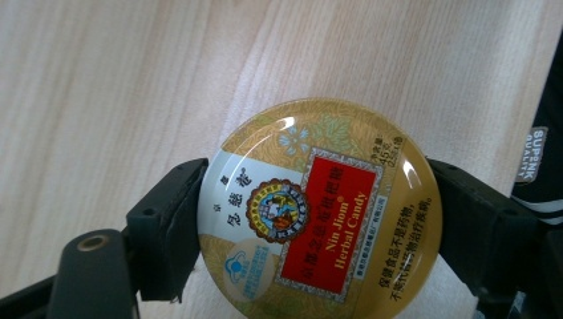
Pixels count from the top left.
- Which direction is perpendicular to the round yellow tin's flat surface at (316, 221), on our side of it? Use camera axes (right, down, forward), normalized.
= x=-0.04, y=0.03, z=-1.00
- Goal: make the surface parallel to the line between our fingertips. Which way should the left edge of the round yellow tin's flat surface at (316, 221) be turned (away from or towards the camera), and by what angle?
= turn it 3° towards the camera
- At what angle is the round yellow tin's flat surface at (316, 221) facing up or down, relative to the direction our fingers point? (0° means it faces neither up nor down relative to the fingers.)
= 17° up
